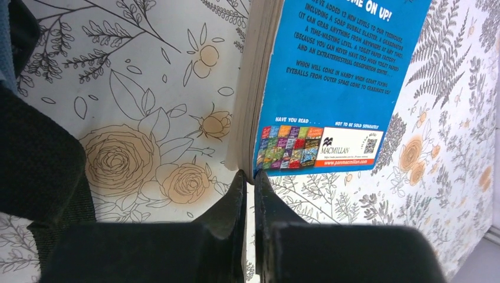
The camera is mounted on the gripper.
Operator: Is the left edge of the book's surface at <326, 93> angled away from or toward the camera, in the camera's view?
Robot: Toward the camera
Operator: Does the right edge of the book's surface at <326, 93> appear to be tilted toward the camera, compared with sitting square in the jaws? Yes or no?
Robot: No
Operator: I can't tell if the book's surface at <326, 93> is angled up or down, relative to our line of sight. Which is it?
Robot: Down
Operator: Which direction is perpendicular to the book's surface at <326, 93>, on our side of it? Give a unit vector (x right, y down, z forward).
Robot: (0.49, 0.32, -0.81)
